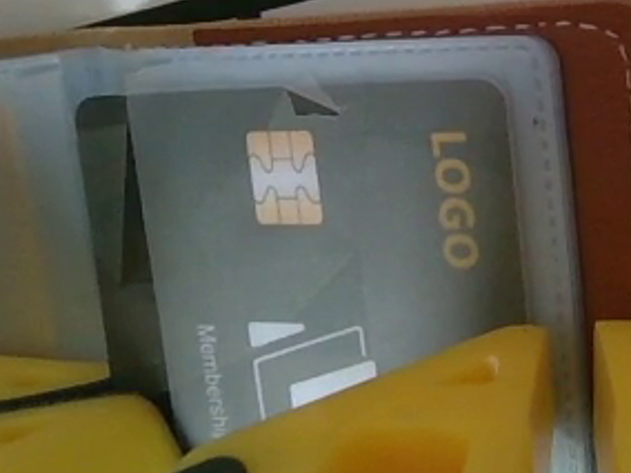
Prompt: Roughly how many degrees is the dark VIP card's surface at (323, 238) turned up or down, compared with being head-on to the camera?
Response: 21 deg down

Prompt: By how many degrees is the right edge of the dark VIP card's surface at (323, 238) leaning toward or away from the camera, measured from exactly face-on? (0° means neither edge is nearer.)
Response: 33 deg toward the camera

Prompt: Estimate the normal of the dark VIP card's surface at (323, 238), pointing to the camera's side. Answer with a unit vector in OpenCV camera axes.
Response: x=-0.52, y=0.31, z=-0.80

